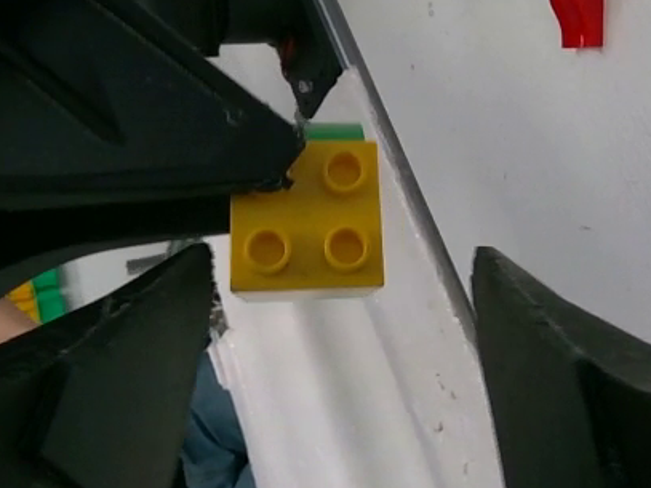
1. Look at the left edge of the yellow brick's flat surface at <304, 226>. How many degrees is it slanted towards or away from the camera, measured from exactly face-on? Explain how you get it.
Normal (right, down, forward): (-0.07, -0.07, -1.00)
Result: away by 6°
